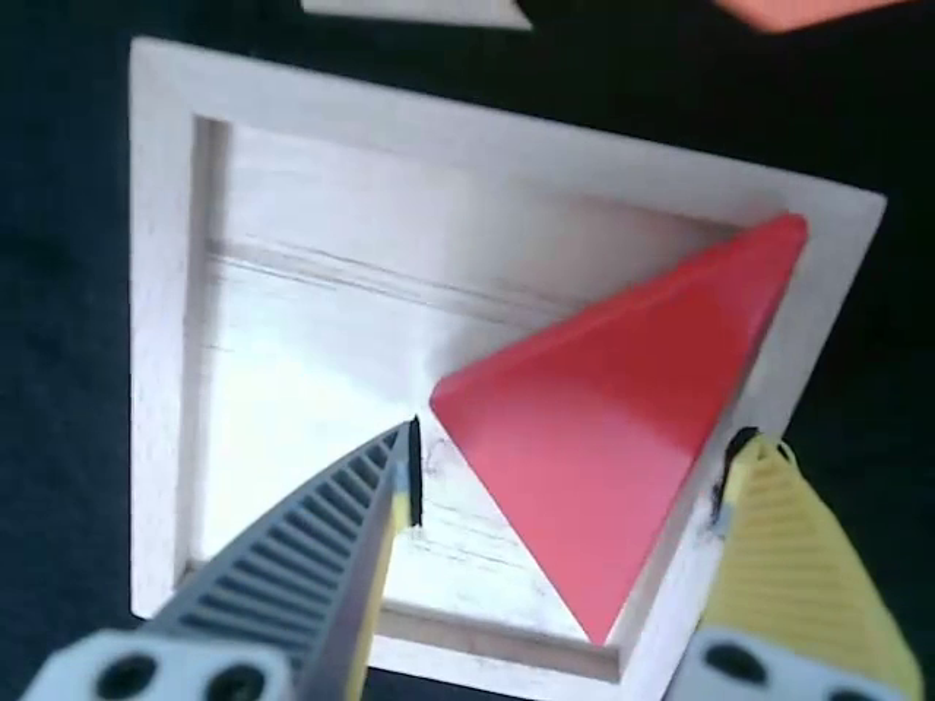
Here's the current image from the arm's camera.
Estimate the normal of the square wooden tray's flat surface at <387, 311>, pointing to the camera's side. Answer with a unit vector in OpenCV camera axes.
[-0.10, 0.38, -0.92]
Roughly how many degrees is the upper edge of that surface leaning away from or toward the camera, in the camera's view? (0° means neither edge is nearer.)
20 degrees toward the camera
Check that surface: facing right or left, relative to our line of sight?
Left
